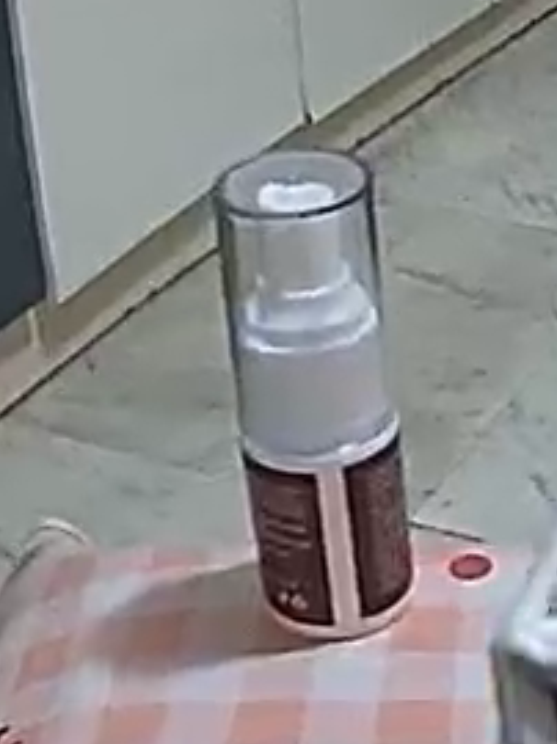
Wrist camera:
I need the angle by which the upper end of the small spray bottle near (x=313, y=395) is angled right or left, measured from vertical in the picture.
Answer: 5 degrees left
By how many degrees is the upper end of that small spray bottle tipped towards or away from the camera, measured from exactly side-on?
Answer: 22 degrees towards the camera
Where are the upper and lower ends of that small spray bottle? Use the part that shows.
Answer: (x=294, y=148) and (x=341, y=641)
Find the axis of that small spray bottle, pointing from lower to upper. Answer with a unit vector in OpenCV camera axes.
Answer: (-0.10, -0.93, -0.35)
